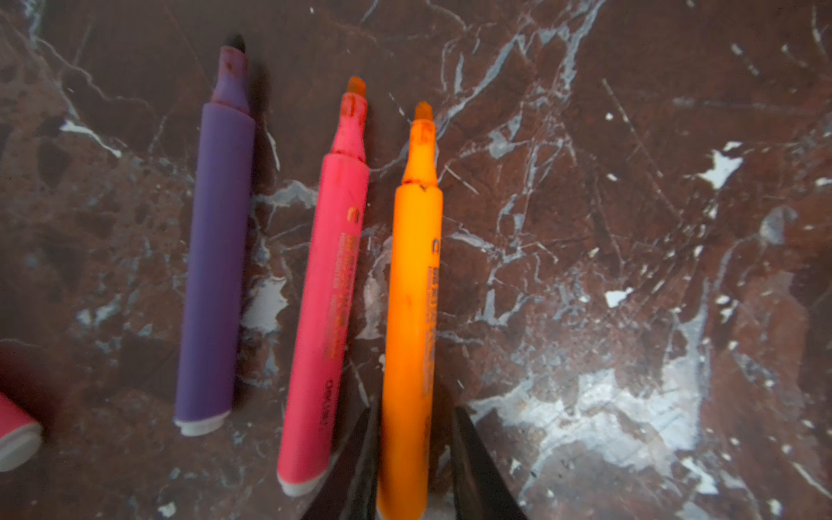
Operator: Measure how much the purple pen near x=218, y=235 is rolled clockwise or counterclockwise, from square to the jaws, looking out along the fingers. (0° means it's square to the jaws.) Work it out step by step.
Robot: Ends: upper x=234, y=34; lower x=202, y=434
Axis, lower to upper (right, down, forward): x=0.08, y=-1.00, z=0.01
Fingers: x=-0.02, y=-0.45, z=0.89
Result: CW by 5°
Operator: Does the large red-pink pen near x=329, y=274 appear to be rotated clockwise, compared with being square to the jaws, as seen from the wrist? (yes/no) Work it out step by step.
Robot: Ends: upper x=360, y=79; lower x=294, y=496
Axis, lower to upper (right, down, forward): x=0.16, y=-0.99, z=0.01
Fingers: x=-0.02, y=-0.45, z=0.89
Result: Yes
